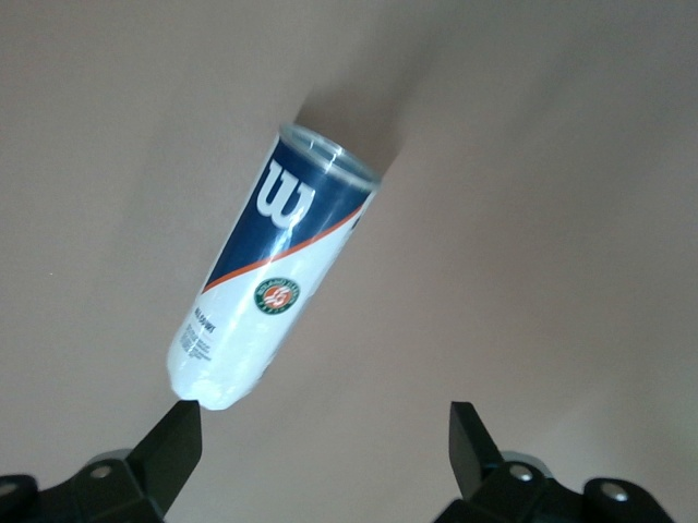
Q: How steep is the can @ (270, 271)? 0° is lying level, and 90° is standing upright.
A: 2 degrees
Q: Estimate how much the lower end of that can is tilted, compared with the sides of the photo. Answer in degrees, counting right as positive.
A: -29
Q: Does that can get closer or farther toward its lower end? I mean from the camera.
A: farther
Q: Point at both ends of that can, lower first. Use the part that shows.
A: (197, 404) and (339, 146)
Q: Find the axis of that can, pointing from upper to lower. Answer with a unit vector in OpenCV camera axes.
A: x=-0.50, y=0.79, z=0.35
